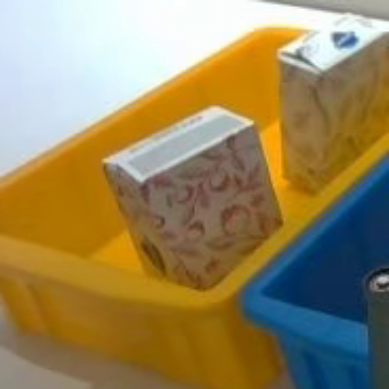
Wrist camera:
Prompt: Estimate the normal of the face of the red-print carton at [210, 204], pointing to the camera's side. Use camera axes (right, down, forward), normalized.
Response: (0.51, 0.42, -0.75)

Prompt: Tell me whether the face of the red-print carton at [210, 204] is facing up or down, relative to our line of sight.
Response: down

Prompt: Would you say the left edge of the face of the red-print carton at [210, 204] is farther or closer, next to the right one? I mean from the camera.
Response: closer

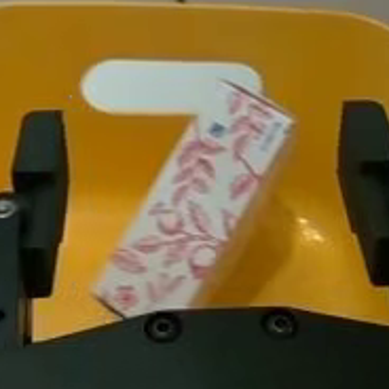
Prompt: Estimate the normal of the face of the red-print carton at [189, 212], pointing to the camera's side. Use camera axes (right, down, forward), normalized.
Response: (-0.18, -0.20, -0.96)

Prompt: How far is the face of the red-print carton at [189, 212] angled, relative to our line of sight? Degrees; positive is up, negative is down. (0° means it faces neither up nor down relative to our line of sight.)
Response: 11

